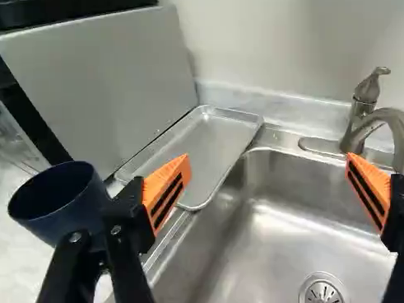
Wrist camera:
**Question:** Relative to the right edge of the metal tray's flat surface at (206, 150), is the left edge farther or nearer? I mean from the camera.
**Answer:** Farther

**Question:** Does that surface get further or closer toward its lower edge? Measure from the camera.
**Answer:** Closer

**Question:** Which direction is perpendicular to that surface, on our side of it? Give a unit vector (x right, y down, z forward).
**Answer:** [-0.21, -0.72, -0.66]

